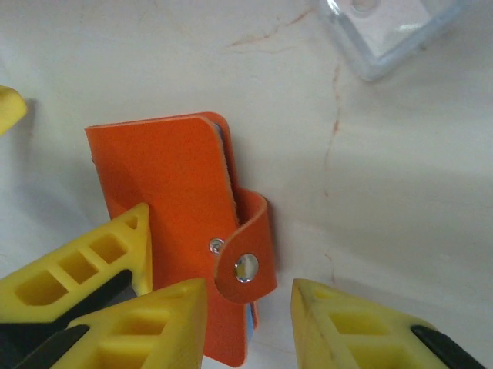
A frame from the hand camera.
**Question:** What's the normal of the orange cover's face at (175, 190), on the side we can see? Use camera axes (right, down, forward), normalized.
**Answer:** x=-0.48, y=0.33, z=-0.82

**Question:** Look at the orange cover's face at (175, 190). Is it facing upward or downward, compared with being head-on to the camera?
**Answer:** downward

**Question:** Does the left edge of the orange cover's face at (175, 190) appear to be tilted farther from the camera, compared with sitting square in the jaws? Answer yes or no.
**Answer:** yes

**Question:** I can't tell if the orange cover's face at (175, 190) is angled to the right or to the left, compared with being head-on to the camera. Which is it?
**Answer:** to the left

